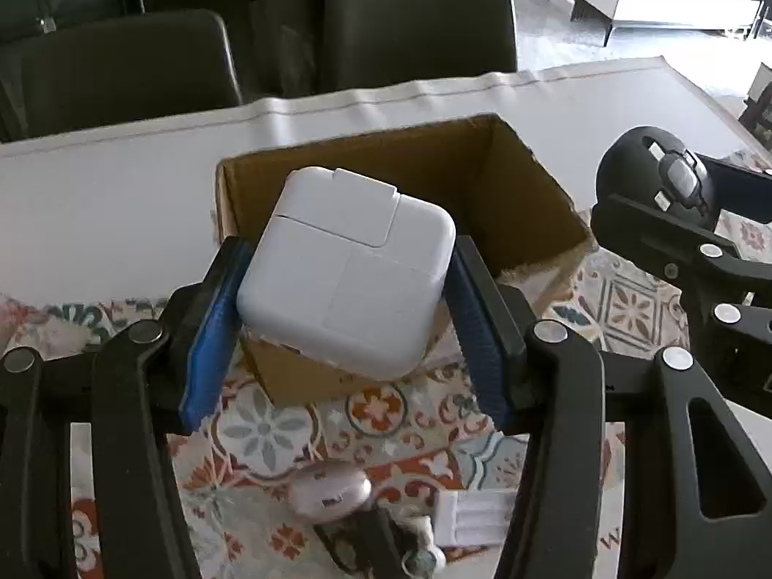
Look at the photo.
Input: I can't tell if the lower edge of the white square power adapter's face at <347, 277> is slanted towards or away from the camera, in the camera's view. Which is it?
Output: towards
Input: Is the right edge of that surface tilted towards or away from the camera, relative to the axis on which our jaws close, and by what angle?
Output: away by 3 degrees
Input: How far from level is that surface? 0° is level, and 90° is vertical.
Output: 18 degrees
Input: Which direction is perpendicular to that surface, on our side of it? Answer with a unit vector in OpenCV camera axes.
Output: (0.14, -0.22, -0.97)
